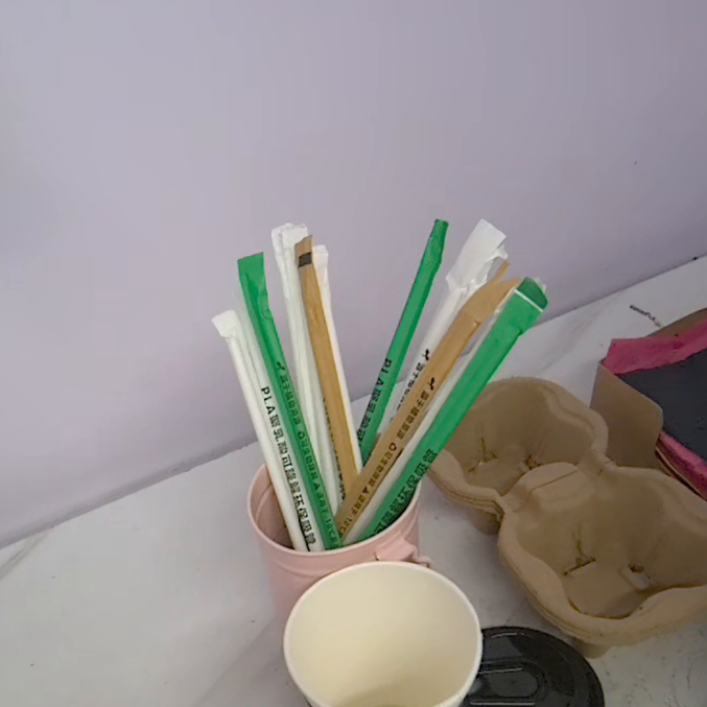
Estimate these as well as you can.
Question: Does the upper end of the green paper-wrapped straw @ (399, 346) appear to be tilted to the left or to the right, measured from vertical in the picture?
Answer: right

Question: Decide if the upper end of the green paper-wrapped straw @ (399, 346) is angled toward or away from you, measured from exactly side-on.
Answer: toward

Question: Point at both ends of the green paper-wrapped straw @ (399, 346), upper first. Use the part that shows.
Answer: (445, 220) and (359, 458)

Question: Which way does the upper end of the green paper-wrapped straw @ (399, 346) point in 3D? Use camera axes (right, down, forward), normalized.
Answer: [0.31, -0.93, -0.20]

